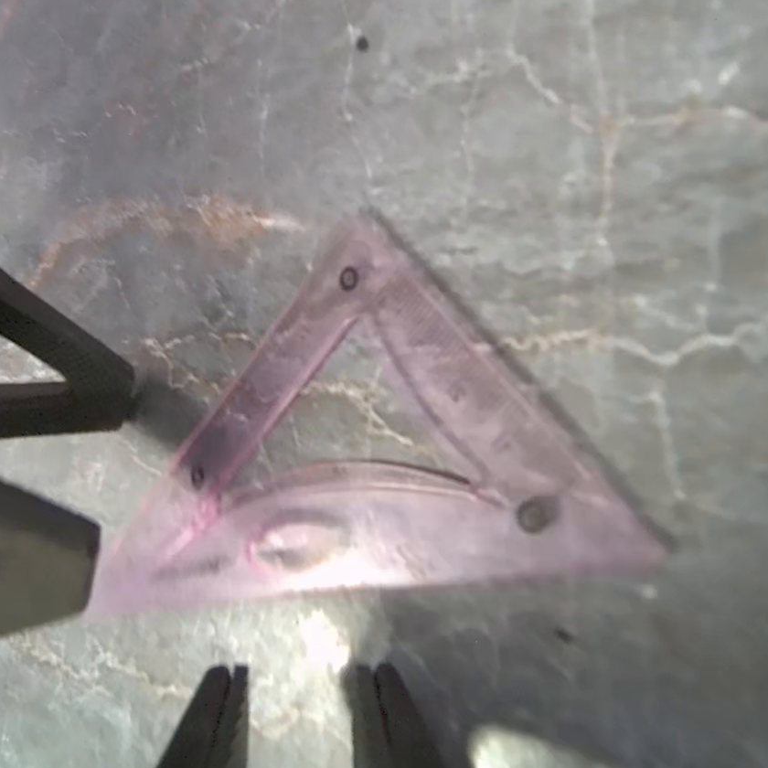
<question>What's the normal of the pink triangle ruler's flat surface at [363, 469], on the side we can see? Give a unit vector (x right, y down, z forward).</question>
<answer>x=-0.51, y=-0.11, z=-0.85</answer>
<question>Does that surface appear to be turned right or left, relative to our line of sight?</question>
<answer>left</answer>
